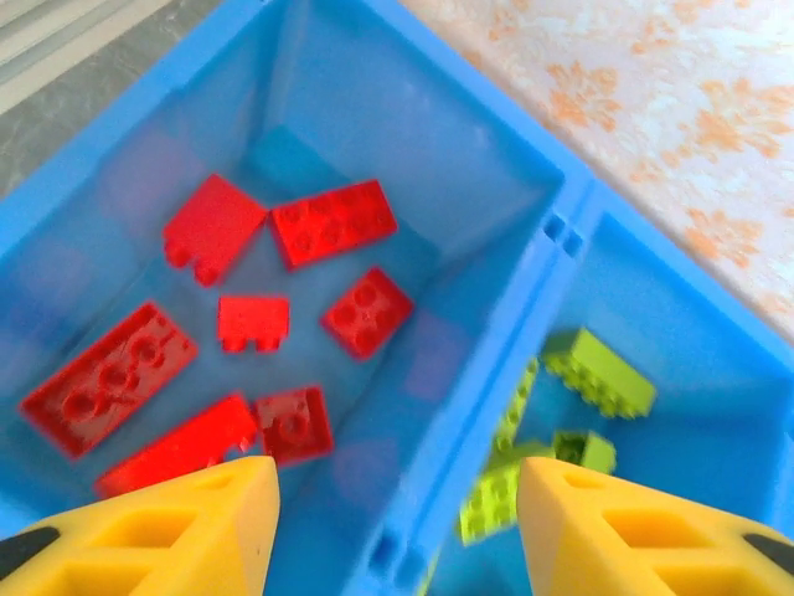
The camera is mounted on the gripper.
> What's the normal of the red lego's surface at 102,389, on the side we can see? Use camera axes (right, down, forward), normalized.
(0.39, -0.15, -0.91)
